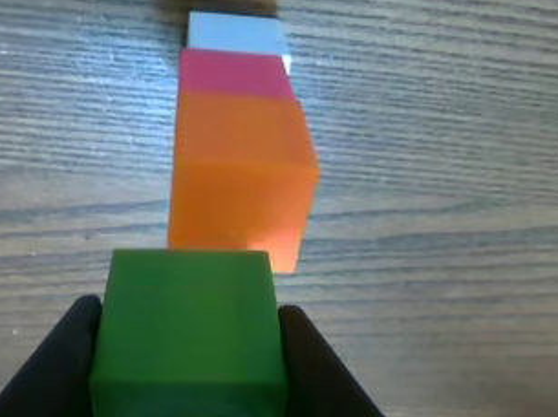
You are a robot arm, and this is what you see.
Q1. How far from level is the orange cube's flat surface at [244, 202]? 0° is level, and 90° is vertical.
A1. 2°

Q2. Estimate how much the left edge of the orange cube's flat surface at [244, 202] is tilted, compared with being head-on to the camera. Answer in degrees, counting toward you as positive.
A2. 6

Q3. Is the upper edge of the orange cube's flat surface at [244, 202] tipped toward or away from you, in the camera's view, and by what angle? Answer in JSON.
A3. {"direction": "toward", "degrees": 35}

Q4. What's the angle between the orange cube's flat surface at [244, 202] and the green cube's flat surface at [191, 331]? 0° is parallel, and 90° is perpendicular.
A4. 82°

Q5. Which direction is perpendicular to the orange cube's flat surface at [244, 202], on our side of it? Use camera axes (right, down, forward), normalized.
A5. [0.14, 0.58, -0.80]

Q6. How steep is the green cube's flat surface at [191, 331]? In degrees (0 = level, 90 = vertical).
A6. 85°

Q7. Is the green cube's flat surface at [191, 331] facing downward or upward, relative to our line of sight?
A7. up

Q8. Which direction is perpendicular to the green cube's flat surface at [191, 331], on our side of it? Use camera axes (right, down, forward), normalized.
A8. [0.10, -0.73, -0.68]

